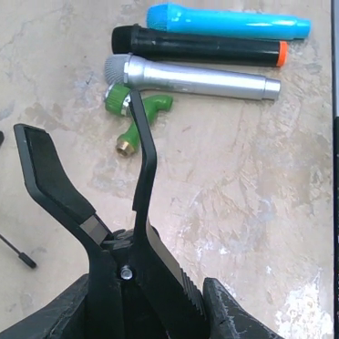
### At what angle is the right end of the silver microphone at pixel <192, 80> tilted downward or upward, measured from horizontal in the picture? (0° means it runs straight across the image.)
down by 7°

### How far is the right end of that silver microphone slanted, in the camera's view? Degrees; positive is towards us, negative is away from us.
1

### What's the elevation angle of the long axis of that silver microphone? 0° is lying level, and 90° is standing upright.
5°

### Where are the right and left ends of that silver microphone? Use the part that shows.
<279, 91> and <104, 69>

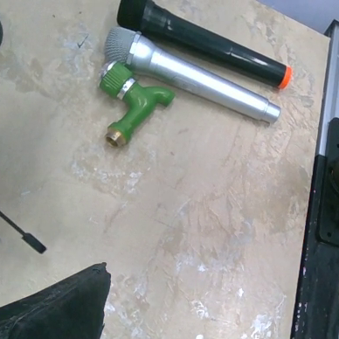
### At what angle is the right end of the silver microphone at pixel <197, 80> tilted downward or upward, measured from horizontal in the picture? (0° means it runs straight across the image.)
down by 24°

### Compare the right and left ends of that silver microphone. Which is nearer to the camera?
left

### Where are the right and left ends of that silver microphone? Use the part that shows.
<278, 116> and <106, 40>

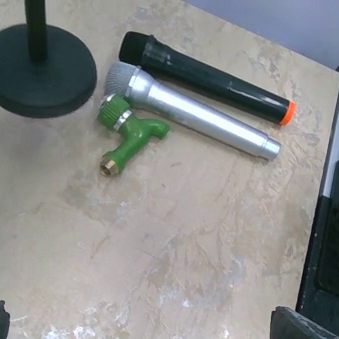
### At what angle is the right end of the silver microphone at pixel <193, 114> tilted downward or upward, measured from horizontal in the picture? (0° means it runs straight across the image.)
down by 25°

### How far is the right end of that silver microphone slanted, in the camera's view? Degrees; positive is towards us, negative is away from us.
-6

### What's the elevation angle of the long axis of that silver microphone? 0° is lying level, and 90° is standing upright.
5°

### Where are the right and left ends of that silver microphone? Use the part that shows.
<277, 153> and <107, 74>

